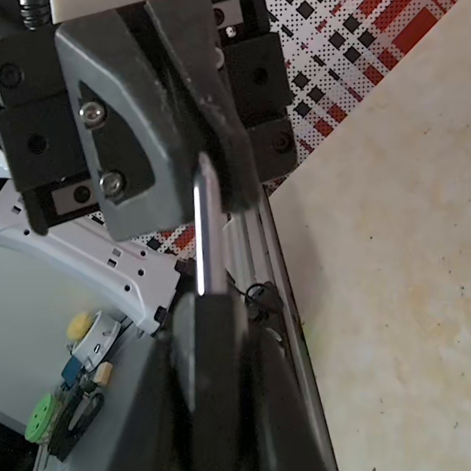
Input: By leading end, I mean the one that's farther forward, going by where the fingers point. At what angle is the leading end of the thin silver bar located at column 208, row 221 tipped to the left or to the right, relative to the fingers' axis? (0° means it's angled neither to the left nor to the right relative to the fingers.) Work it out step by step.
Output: Ends: upper column 205, row 152; lower column 210, row 294
Axis, lower to upper (right, down, forward): [-0.06, -0.96, 0.28]
Fingers: [-0.06, -0.68, 0.73]
Result: left by 1 deg
